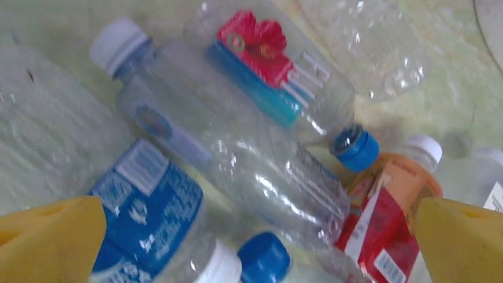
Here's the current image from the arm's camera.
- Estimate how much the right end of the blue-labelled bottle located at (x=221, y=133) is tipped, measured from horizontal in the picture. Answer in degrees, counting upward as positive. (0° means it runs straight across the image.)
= -39
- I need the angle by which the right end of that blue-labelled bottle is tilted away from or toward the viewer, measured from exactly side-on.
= 10 degrees away
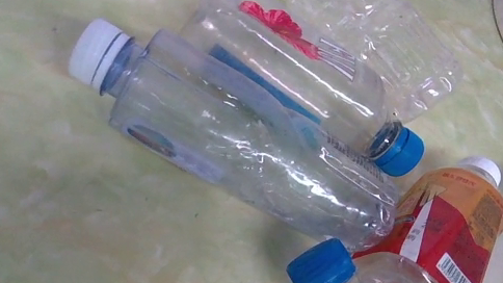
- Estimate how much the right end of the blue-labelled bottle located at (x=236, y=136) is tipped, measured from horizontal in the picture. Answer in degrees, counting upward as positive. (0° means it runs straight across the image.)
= -32
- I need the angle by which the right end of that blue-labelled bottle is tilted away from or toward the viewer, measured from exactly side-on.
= 10 degrees away
